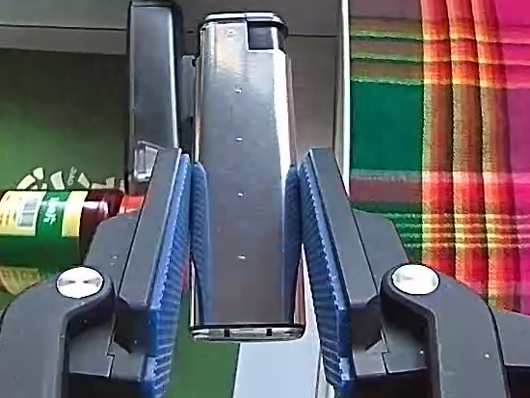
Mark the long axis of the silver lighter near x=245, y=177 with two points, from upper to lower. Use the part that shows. x=240, y=12 and x=250, y=340
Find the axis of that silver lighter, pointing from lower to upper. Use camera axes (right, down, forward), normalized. (-0.05, -0.91, 0.42)
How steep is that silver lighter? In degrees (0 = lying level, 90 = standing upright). 1 degree
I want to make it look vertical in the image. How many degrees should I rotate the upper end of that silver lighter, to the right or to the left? turn it 2 degrees right
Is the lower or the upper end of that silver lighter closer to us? lower
